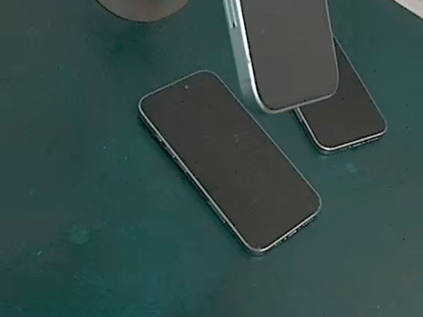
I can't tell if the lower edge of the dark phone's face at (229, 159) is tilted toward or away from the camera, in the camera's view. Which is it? toward
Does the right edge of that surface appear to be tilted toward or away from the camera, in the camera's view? away
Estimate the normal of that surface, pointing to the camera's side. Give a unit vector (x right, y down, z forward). x=0.15, y=-0.57, z=-0.81
